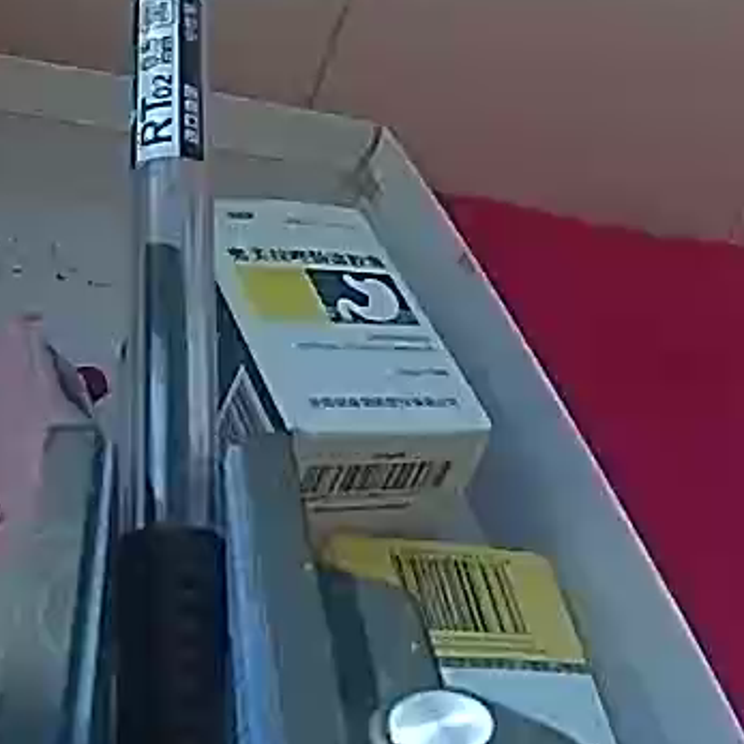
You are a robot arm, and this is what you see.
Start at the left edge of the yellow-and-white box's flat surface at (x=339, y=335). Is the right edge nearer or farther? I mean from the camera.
farther

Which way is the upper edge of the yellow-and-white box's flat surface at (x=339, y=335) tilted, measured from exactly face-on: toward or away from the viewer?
away

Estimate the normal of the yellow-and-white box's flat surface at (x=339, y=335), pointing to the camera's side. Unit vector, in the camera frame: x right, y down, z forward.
x=0.38, y=-0.72, z=-0.58

